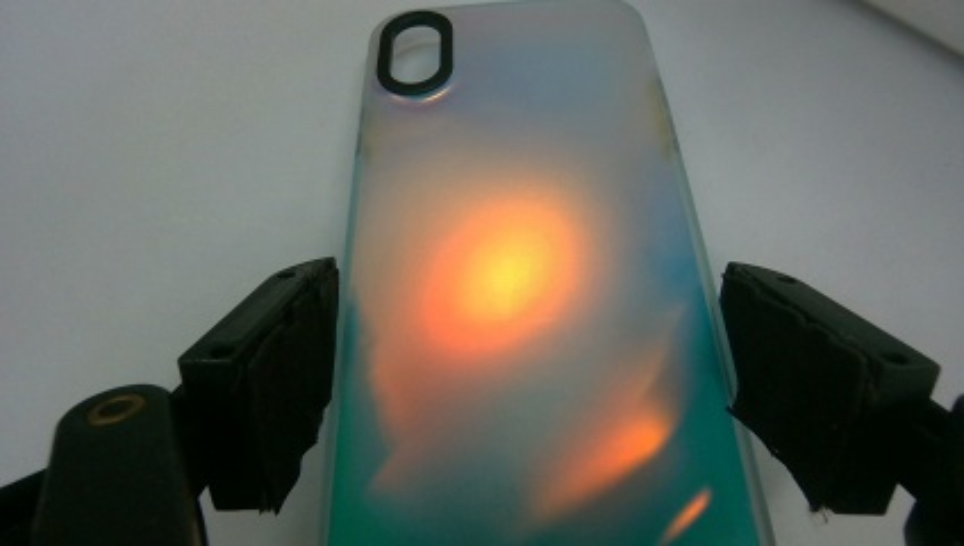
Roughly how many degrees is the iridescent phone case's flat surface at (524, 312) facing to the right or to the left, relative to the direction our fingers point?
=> 5 deg to the left
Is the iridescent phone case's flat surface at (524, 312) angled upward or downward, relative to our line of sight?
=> Upward
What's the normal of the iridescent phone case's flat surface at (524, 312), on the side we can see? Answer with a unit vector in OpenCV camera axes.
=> x=-0.06, y=-0.38, z=-0.92
